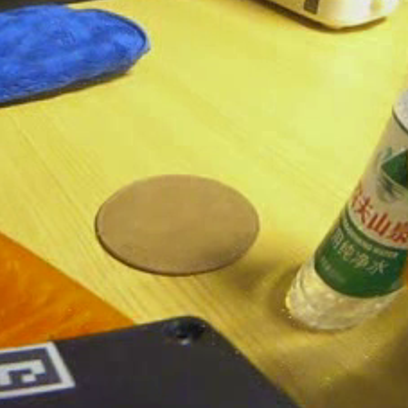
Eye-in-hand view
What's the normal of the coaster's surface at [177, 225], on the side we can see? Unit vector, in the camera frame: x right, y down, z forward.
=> [0.20, -0.76, -0.62]
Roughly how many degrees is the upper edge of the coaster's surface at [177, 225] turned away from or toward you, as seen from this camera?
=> 48 degrees away from me
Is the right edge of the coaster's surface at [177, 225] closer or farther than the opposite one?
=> farther
